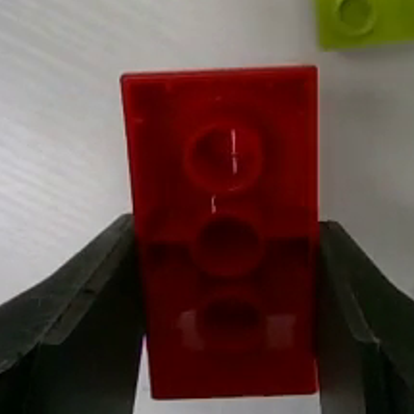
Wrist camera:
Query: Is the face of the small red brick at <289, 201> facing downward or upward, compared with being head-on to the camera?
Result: downward
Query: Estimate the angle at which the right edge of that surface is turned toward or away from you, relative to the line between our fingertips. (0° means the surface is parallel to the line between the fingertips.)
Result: 4 degrees away from me
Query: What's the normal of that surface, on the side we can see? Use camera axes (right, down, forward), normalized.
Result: x=0.00, y=0.31, z=-0.95
